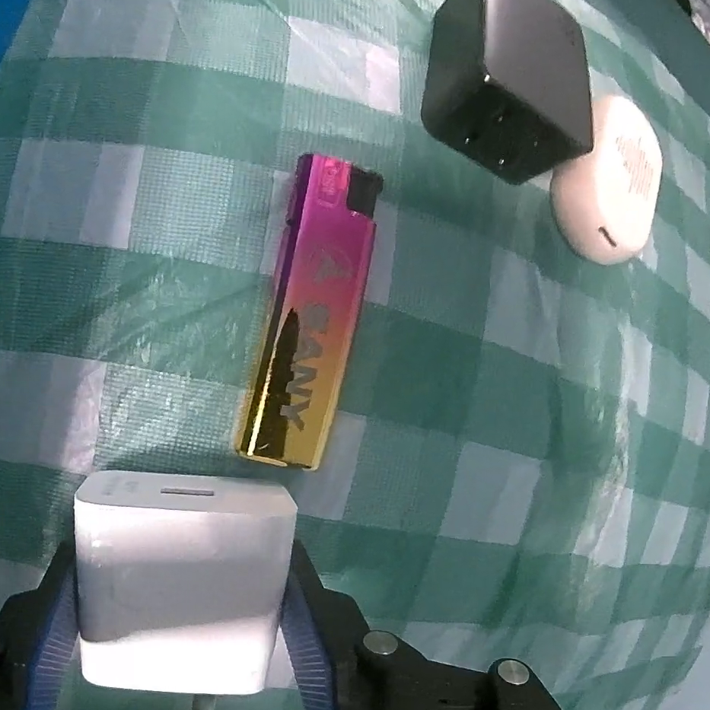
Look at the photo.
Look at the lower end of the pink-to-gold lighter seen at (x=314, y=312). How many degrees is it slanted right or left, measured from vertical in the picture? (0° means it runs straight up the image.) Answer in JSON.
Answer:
{"direction": "left", "degrees": 12}
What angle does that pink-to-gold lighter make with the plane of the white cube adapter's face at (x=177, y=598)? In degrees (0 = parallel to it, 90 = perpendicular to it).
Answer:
2 deg
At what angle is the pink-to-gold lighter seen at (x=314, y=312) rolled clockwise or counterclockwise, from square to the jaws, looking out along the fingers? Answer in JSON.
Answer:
{"direction": "clockwise", "degrees": 11}
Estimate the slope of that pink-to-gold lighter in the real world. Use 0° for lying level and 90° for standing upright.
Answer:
3 deg
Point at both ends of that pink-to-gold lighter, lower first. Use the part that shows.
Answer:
(x=278, y=467) and (x=341, y=158)
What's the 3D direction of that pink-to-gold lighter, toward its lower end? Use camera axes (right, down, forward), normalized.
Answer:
(-0.23, 0.97, -0.03)
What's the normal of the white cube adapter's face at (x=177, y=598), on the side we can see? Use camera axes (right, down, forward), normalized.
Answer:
(0.33, 0.02, -0.94)
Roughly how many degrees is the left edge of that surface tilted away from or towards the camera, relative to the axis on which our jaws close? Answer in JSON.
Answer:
{"direction": "away", "degrees": 2}
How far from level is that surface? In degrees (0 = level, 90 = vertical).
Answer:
1 deg
